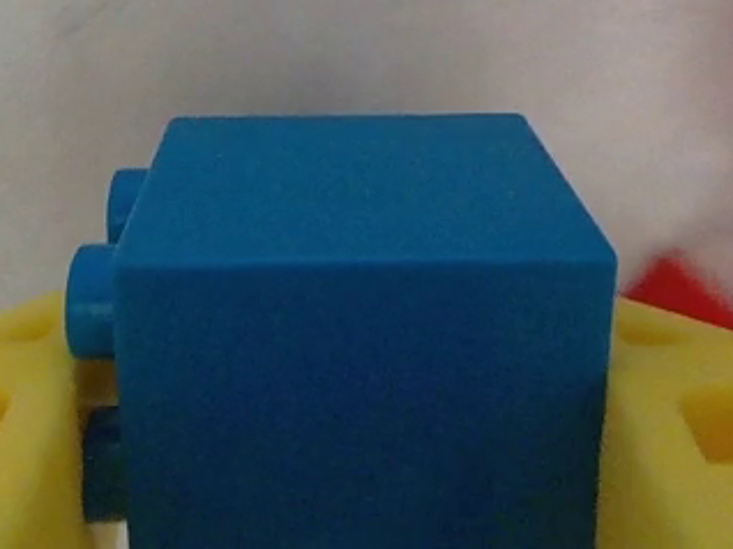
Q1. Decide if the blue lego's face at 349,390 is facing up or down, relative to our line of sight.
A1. Down.

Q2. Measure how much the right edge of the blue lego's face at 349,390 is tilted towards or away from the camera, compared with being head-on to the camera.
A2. 5 deg away from the camera.

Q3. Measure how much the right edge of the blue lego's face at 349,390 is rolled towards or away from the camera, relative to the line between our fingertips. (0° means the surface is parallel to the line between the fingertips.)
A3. 3 deg away from the camera.

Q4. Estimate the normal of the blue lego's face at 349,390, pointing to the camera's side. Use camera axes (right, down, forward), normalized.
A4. (0.08, 0.46, -0.89)

